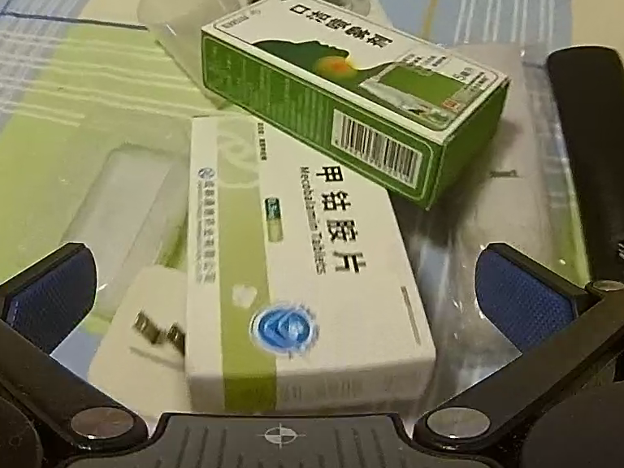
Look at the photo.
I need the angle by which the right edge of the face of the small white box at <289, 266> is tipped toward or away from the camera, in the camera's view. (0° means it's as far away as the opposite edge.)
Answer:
Away by 2 deg.
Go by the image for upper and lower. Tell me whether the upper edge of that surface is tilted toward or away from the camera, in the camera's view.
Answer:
Away.
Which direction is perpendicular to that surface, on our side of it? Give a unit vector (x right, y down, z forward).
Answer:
[0.04, -0.67, -0.74]
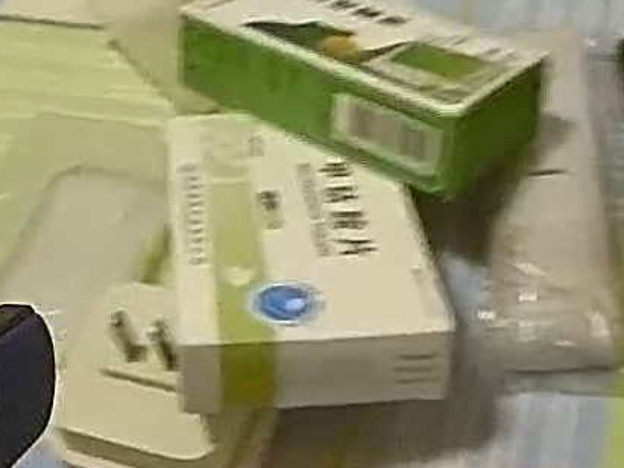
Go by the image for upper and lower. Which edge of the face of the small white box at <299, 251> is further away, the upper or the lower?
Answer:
Upper.
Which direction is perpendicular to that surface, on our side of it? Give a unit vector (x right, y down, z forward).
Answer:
[0.02, -0.82, -0.57]
